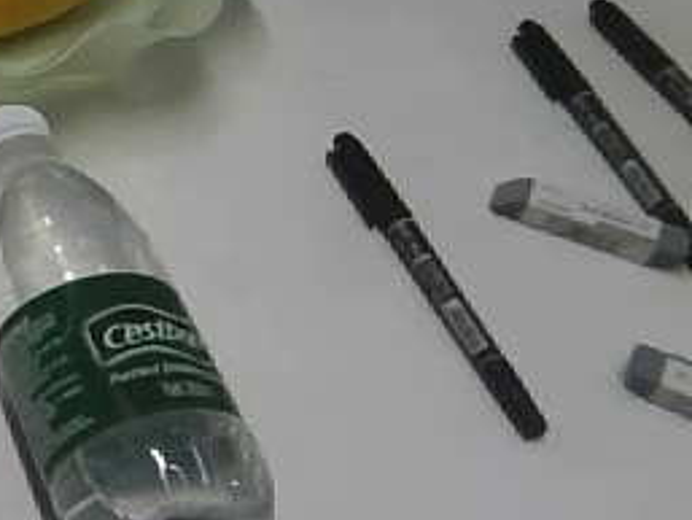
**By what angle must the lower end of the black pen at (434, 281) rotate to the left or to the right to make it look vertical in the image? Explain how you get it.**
Ends: lower (539, 436); upper (335, 136)
Result: turn it 34° left

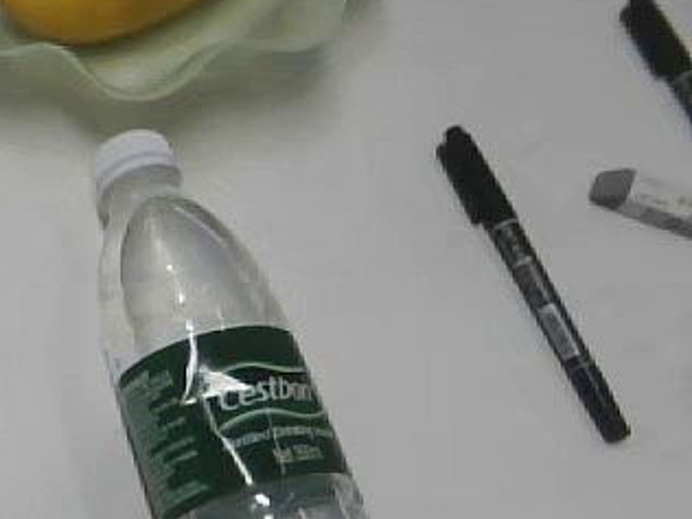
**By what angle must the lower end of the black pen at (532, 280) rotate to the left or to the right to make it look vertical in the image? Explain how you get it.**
Ends: lower (623, 439); upper (446, 130)
Result: turn it 30° left

